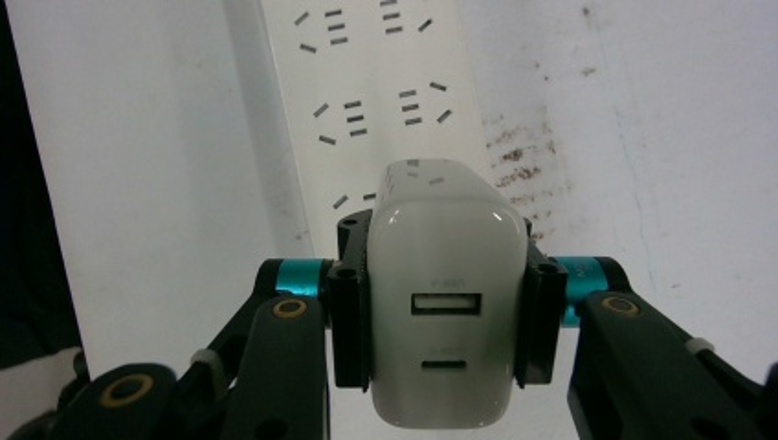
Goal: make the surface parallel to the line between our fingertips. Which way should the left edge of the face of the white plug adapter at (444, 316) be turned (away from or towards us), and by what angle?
0°

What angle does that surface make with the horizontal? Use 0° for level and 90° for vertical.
14°

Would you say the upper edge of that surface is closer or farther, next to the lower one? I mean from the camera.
Closer

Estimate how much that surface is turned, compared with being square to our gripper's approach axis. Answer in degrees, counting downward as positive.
-3

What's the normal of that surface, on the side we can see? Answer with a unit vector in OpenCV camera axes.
[0.01, 0.26, -0.97]

